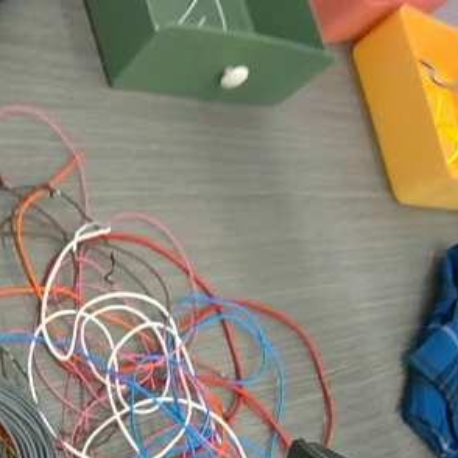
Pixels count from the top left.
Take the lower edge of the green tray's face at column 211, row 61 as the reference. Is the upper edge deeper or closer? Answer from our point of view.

closer

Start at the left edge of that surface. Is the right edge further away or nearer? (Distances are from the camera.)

further away

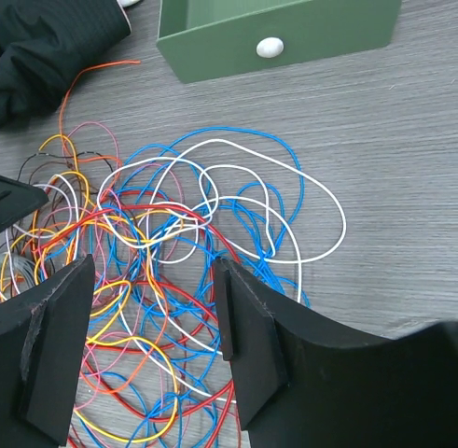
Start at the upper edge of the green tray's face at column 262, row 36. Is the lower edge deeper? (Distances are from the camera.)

yes

